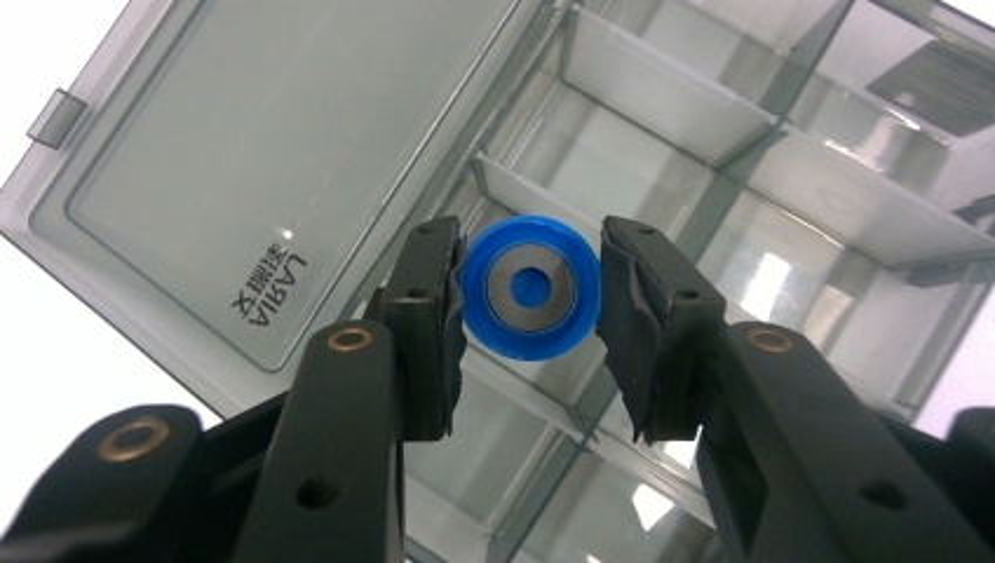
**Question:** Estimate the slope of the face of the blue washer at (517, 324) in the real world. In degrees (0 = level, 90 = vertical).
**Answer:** 7 degrees

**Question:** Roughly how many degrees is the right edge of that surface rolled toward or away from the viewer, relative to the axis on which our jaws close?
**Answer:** 1 degree toward the viewer

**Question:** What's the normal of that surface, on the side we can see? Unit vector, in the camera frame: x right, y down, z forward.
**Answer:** [-0.03, 0.05, -1.00]

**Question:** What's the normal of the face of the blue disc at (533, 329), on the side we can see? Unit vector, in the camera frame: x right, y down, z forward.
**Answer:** [-0.02, 0.05, -1.00]

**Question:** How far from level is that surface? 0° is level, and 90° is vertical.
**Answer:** 7 degrees

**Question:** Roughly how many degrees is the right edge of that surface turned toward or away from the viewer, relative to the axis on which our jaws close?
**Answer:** 1 degree toward the viewer

